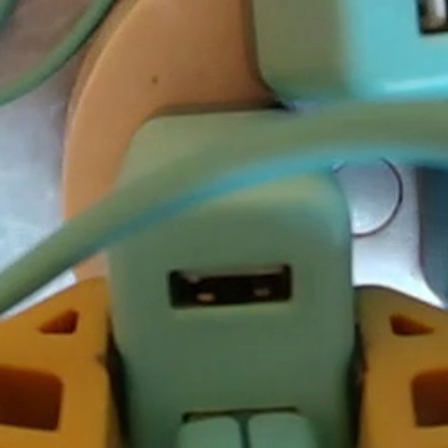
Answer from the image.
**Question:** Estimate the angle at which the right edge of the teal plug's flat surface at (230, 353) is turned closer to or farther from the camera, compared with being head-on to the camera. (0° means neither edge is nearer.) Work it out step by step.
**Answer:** Normal (right, down, forward): x=0.02, y=0.32, z=-0.95
Result: Farther from the camera by 2 degrees

